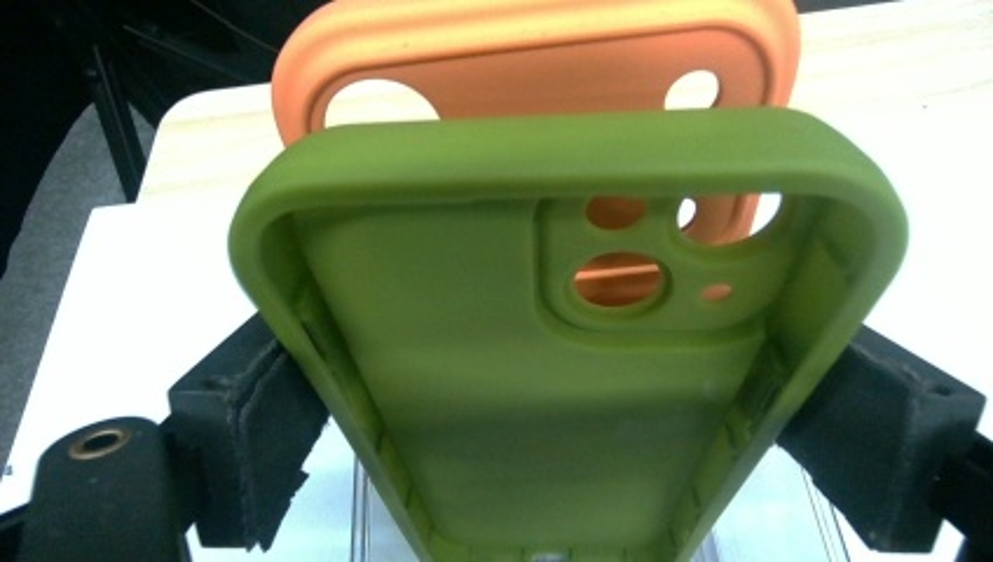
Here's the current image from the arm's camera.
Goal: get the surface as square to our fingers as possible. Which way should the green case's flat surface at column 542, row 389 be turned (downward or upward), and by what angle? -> turn it 24 degrees up
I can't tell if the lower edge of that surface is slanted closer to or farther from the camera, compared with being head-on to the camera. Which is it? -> farther
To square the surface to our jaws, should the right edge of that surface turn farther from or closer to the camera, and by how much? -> turn it 1 degree farther from the camera
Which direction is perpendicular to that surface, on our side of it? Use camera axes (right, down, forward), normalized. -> (-0.01, 0.66, -0.75)
